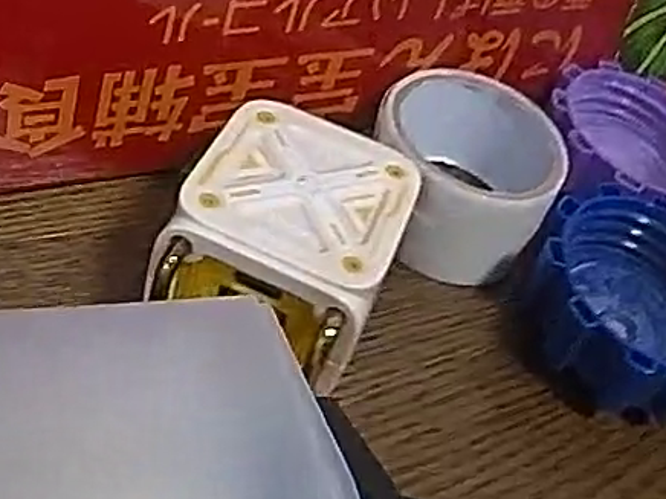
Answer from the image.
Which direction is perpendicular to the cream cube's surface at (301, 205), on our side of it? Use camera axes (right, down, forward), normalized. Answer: x=0.27, y=-0.66, z=-0.70
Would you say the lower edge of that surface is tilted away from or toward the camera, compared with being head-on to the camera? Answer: toward the camera
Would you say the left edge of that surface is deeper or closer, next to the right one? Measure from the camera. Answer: closer
